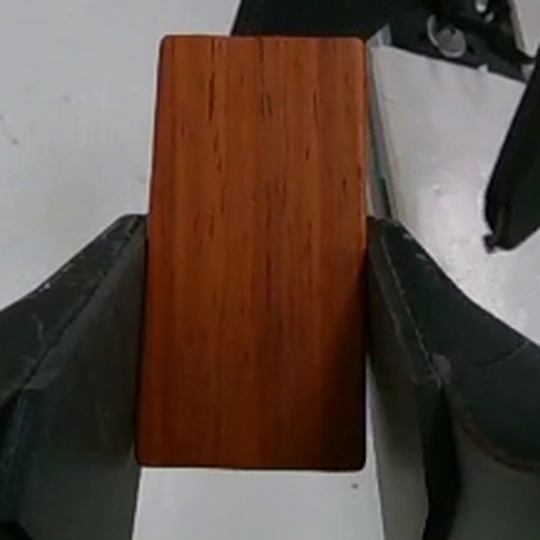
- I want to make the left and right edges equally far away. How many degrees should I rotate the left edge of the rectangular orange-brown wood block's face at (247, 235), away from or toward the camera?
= turn it toward the camera by 5 degrees
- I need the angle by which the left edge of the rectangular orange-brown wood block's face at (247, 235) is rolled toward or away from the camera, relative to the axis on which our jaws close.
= away from the camera by 2 degrees
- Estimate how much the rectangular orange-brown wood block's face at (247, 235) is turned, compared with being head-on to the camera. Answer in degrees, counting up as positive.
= 13
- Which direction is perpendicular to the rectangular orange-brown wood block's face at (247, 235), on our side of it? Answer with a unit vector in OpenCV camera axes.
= x=-0.06, y=-0.19, z=-0.98
